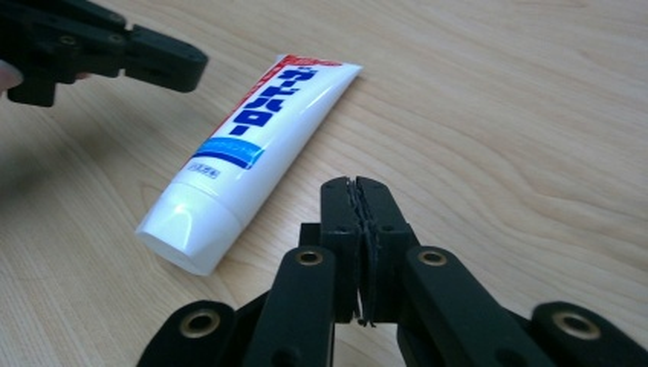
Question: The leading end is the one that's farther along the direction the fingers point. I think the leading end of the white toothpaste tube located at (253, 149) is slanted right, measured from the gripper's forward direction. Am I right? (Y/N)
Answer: Y

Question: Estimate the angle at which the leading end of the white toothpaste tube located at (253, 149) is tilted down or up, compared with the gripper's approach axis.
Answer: 34 degrees up.

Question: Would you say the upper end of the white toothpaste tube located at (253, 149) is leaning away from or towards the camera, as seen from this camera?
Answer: Away.

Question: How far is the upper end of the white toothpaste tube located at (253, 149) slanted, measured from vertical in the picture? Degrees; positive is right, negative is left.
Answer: 39

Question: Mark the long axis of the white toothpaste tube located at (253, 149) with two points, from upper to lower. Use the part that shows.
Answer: (338, 45) and (165, 258)

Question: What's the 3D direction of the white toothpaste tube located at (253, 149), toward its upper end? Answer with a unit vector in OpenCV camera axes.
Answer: x=0.42, y=-0.72, z=0.56

